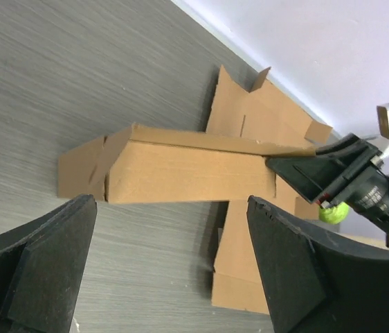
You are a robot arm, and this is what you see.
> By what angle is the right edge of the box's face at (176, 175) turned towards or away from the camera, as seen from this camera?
Away by 36 degrees.
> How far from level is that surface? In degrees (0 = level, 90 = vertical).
2 degrees.
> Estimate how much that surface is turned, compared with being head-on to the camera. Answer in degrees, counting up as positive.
2
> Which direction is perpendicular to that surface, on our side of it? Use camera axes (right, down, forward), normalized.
[0.64, -0.05, -0.77]
